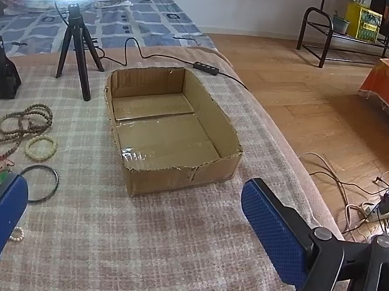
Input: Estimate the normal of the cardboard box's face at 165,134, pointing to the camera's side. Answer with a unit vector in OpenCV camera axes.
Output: (0.14, -0.73, -0.67)
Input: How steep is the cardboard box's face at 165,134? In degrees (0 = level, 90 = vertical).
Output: 1 degree
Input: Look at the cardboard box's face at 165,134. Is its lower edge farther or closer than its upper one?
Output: Closer
